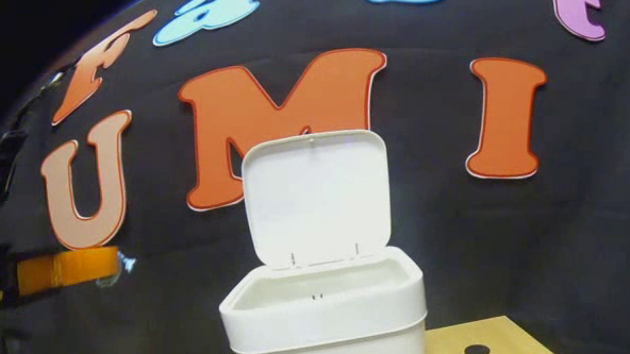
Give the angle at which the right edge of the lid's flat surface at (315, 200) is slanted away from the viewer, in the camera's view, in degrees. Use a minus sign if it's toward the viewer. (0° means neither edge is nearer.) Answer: -3
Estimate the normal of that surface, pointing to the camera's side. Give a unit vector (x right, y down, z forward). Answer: x=-0.06, y=0.00, z=-1.00
